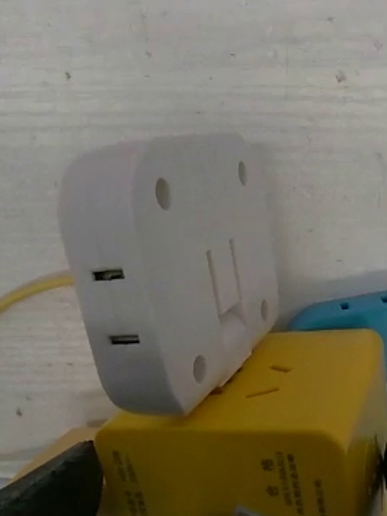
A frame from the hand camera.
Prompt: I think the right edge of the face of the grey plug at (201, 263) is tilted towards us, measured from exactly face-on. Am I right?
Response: no

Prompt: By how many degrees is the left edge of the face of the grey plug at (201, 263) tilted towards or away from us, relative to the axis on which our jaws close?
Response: towards us by 69°

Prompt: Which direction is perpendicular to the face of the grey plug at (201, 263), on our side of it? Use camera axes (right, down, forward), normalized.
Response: (0.88, -0.10, -0.46)

